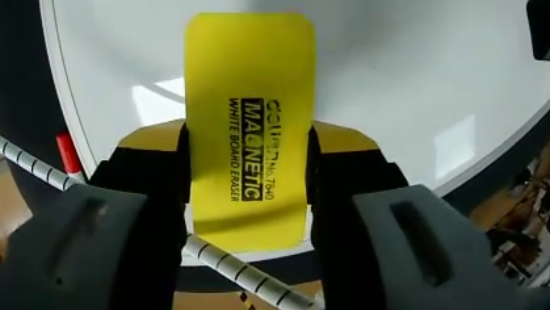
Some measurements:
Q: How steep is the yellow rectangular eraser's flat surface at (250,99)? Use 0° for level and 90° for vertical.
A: 7°
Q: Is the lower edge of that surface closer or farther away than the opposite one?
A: farther away
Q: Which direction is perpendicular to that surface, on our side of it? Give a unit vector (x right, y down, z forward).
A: (0.17, 0.39, -0.91)
